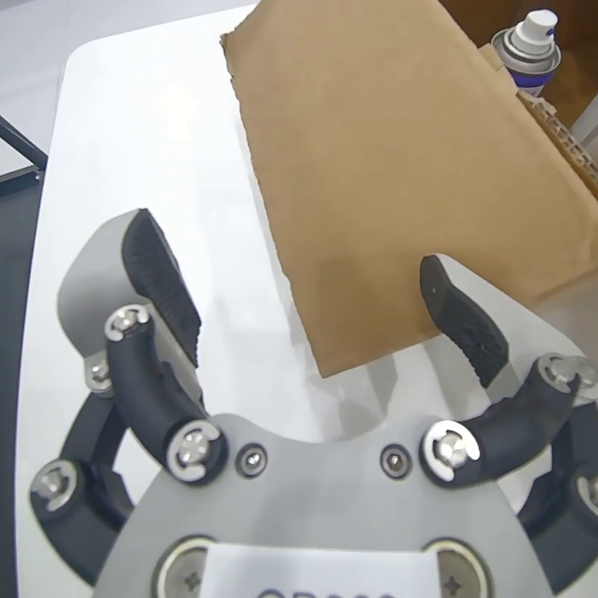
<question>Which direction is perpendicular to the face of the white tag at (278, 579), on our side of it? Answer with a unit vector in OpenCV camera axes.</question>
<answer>x=-0.05, y=-0.61, z=-0.79</answer>
